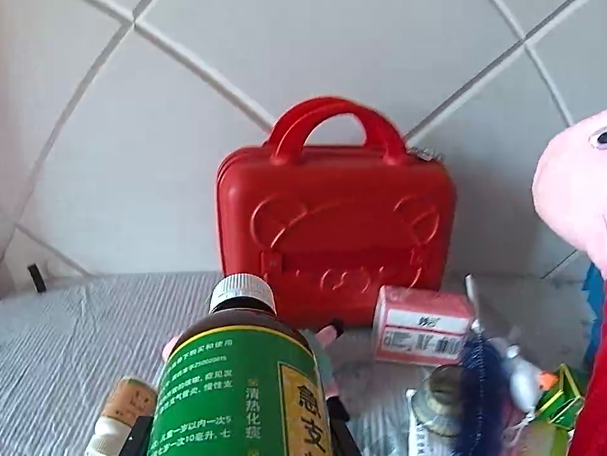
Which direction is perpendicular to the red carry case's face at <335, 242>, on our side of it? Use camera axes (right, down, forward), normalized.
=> x=0.14, y=0.37, z=-0.92
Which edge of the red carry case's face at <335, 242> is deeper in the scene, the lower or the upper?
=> the lower edge
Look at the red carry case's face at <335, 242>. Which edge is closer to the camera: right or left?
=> the left edge
